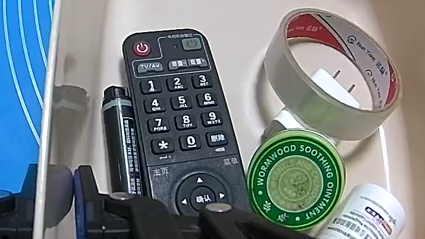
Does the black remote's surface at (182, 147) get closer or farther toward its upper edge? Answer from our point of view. farther
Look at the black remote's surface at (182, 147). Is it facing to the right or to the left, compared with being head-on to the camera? right
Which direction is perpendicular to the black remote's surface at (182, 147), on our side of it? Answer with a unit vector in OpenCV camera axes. [0.23, -0.43, -0.87]
